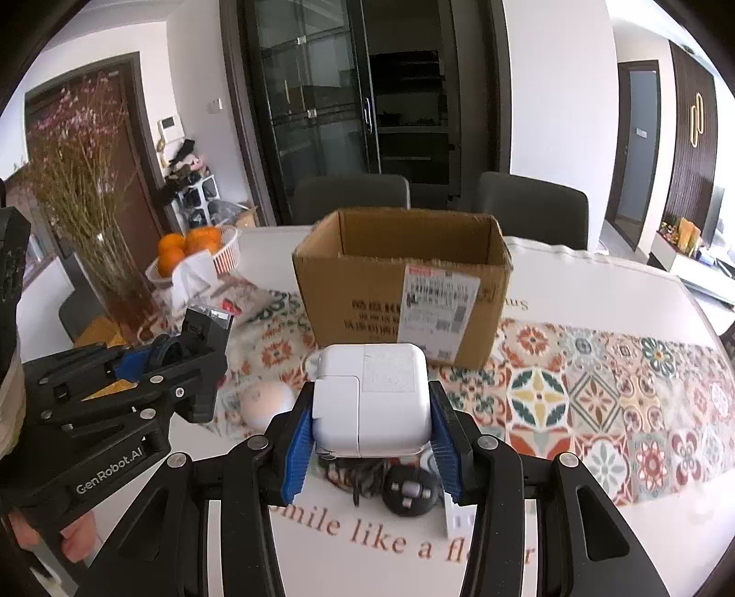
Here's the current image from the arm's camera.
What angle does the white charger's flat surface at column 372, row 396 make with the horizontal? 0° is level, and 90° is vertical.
13 deg
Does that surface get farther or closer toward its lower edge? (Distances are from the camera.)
closer
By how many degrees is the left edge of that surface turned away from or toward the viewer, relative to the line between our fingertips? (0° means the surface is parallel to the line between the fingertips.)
2 deg away
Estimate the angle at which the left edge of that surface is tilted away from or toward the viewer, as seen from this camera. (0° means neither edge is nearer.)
2 deg away
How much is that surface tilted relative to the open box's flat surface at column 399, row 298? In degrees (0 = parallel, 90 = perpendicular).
79 deg
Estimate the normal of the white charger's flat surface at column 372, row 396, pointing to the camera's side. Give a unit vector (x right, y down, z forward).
(-0.04, -0.63, -0.77)
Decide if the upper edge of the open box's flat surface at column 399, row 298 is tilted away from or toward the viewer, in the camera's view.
toward
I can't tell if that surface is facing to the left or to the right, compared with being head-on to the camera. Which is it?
left
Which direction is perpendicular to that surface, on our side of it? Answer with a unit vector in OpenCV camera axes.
(-0.29, 0.61, -0.73)
